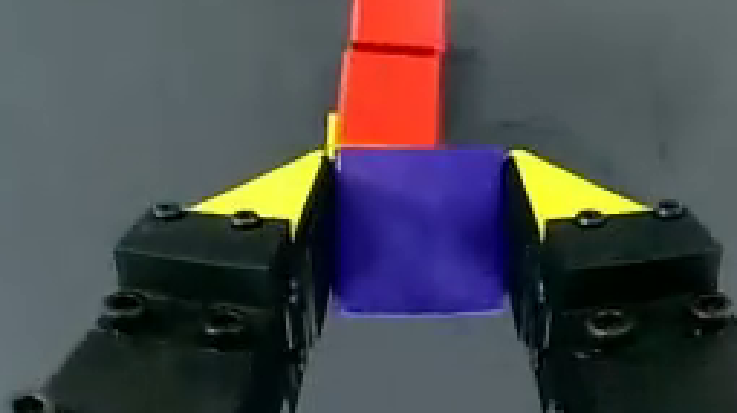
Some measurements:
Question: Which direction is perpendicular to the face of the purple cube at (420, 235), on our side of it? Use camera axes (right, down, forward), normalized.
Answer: x=-0.05, y=0.06, z=-1.00

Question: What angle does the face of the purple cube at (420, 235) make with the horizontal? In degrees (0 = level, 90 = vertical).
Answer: 12 degrees

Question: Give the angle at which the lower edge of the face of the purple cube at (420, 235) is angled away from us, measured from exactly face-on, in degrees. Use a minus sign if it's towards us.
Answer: 6

